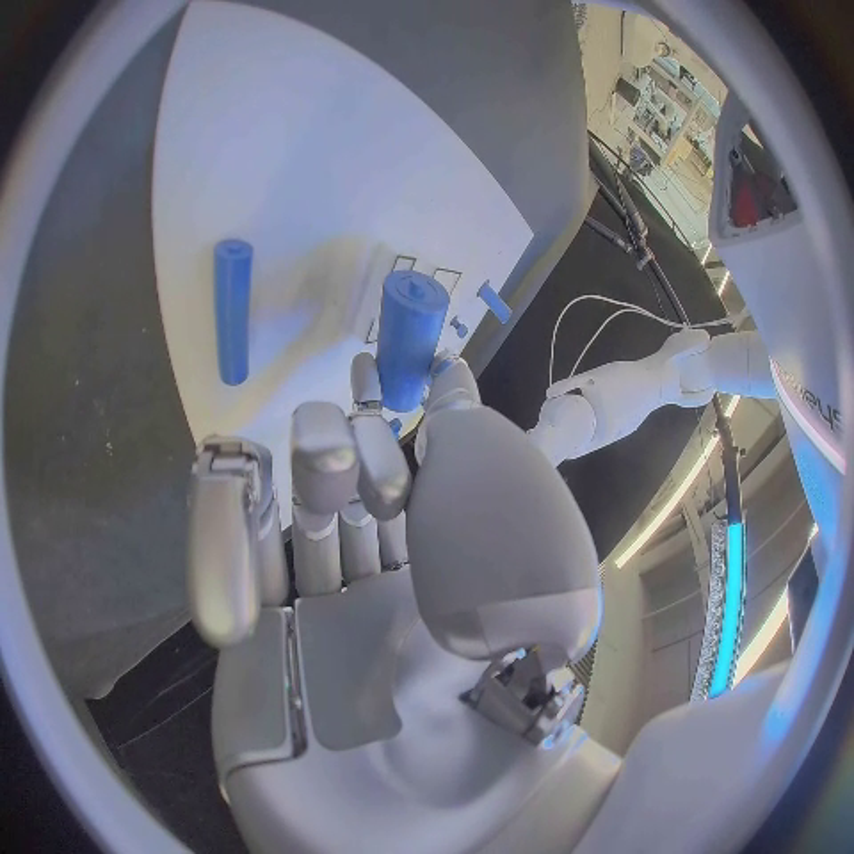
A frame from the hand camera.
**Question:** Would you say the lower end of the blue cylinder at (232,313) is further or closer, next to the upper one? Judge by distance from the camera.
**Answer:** Further.

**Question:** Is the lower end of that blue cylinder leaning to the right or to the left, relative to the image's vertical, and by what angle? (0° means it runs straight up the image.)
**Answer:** 0 degrees.

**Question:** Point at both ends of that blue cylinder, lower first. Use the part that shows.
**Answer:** (235,384) and (235,240)

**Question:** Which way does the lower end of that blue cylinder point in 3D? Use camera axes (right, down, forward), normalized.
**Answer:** x=-0.47, y=0.61, z=0.64

